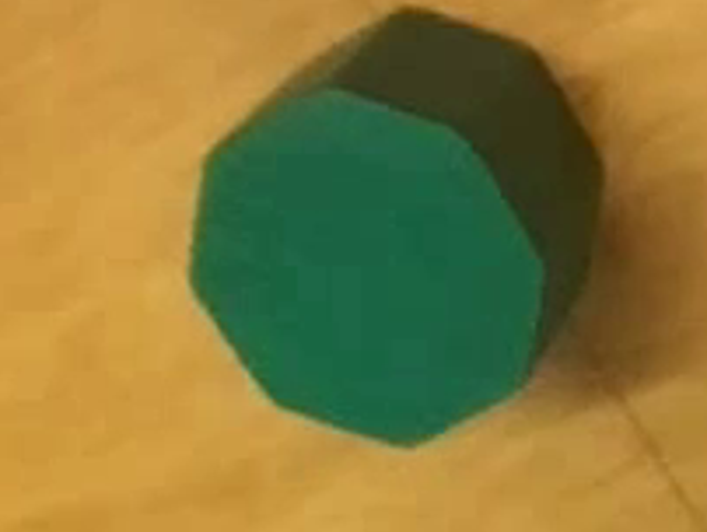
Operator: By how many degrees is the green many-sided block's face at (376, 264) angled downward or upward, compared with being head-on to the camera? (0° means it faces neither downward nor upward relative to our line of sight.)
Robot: 18 degrees down.
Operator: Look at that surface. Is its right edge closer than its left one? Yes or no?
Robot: Yes.
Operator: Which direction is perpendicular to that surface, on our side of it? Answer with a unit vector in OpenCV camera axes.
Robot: [-0.25, 0.30, -0.92]
